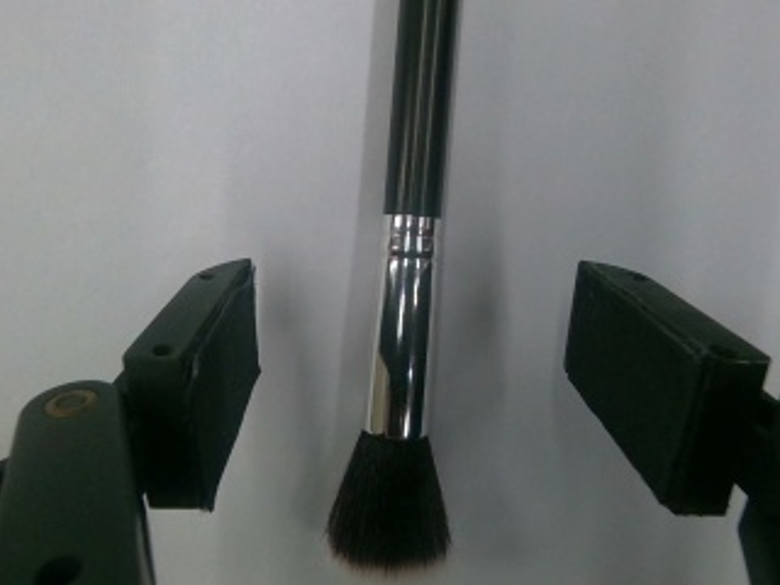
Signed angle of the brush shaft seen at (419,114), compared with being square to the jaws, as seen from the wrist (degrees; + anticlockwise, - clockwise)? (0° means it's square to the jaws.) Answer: -3
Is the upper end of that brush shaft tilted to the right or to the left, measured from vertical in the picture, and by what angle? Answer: 3 deg right
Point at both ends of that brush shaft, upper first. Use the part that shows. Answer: (426,0) and (413,215)
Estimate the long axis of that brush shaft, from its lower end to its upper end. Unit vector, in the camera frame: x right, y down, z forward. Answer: (0.06, -0.99, -0.08)
